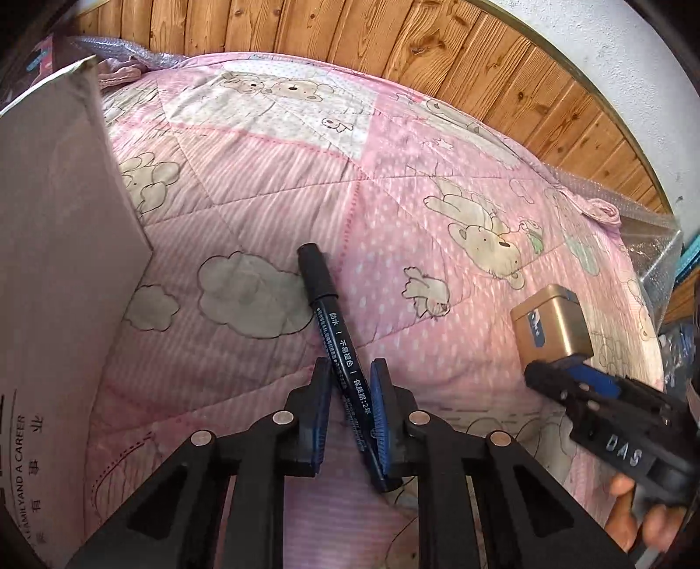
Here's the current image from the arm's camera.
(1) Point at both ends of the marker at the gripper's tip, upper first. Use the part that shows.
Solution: (308,243) and (386,491)
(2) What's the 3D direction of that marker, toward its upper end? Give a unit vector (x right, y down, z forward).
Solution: x=-0.30, y=-0.86, z=0.42
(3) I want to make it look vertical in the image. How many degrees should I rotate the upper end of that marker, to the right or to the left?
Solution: Turn it right by 18°.
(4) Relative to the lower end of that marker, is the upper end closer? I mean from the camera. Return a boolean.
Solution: False
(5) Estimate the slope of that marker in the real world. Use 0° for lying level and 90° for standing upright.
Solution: 1°.
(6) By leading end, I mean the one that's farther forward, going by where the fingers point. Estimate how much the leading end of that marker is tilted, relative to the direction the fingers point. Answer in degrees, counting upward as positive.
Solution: 51
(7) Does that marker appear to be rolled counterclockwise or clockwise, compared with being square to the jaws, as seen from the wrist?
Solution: CCW.
